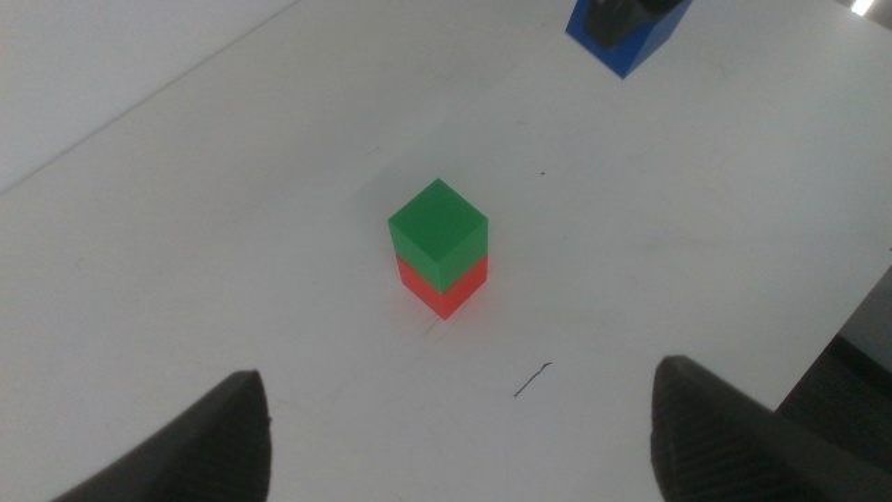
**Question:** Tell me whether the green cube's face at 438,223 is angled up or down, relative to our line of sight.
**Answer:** up

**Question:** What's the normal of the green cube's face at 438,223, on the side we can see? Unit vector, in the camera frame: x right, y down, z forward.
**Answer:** x=-0.01, y=-0.46, z=-0.89

